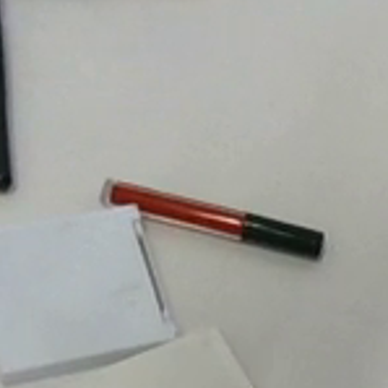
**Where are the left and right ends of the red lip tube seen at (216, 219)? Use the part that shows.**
(103, 190) and (323, 247)

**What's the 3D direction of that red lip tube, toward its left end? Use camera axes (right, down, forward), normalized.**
[-0.96, -0.23, 0.19]

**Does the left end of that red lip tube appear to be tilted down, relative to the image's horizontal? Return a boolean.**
False

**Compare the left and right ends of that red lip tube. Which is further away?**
The left end

